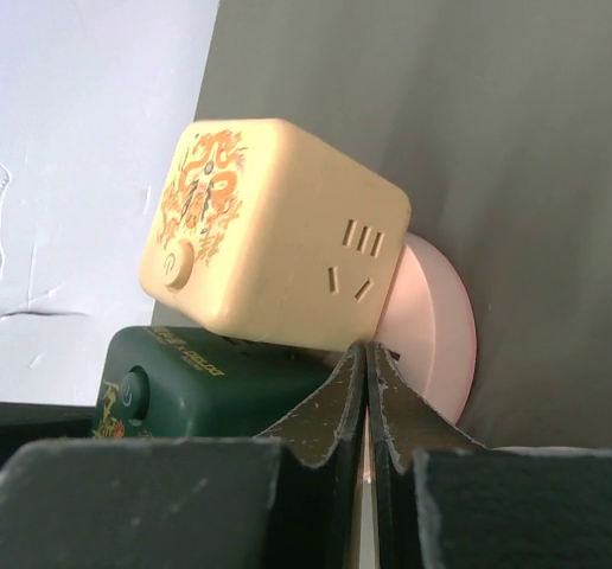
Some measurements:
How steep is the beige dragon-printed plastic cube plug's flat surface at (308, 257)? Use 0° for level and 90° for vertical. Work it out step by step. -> Normal (right, down, forward): (0.56, 0.26, -0.78)
Up: (-0.83, -0.07, -0.56)
Result: 87°
